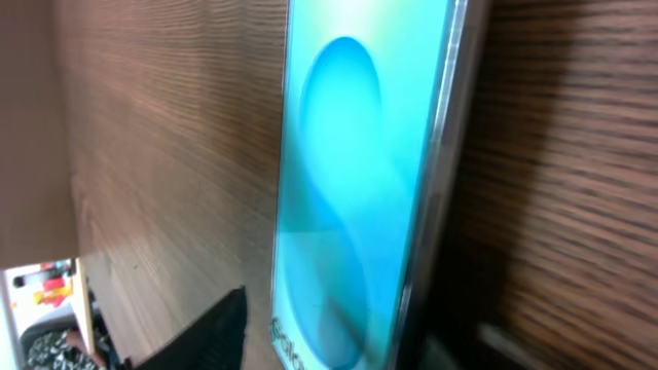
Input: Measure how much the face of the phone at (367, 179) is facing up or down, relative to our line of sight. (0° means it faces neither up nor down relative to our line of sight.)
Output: 5° down
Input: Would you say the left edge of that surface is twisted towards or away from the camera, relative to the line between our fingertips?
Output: away
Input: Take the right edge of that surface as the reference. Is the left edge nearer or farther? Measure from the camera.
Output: farther
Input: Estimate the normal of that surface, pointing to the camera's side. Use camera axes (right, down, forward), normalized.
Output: (-0.77, 0.08, -0.64)
